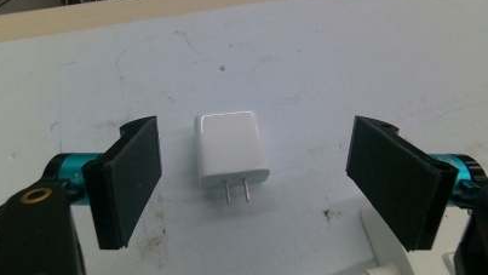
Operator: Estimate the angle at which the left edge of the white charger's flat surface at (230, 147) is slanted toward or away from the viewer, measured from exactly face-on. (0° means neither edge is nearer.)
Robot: 2 degrees toward.
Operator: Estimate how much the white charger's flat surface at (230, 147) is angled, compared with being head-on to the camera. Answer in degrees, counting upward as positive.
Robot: 28
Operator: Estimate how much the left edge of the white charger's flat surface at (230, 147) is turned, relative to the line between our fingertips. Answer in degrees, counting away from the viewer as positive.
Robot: -1
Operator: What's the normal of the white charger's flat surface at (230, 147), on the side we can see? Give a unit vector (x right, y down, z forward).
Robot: (0.07, -0.51, -0.86)
